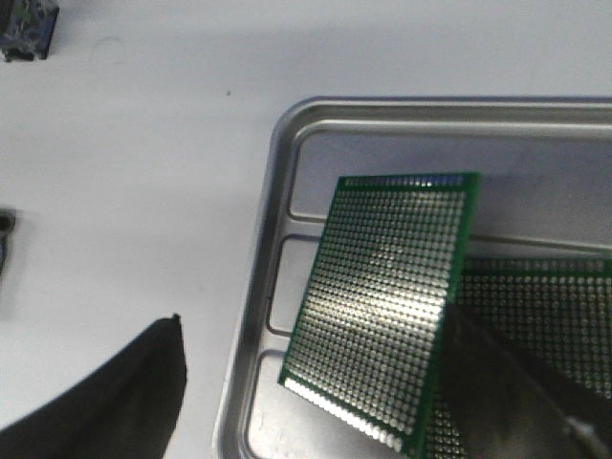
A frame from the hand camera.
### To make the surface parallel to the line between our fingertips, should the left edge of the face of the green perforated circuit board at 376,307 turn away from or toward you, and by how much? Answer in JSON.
{"turn": "toward", "degrees": 41}

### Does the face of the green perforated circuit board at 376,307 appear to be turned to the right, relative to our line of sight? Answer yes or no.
no

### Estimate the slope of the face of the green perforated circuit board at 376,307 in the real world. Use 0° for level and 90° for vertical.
26 deg

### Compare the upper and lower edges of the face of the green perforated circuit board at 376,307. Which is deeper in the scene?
the upper edge

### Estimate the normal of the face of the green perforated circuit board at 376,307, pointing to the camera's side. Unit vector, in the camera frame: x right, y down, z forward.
[-0.67, -0.33, -0.66]

